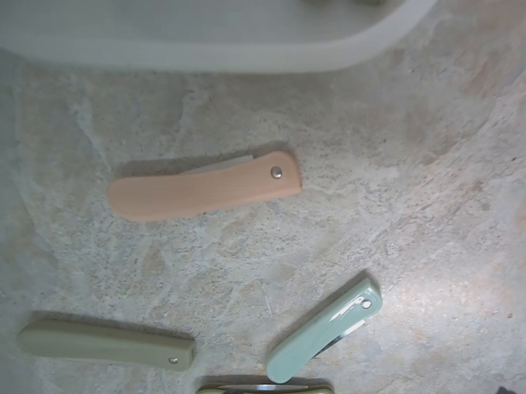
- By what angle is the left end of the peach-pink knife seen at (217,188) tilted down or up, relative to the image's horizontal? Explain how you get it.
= Ends: left (110,211); right (300,170)
Result: down by 12°
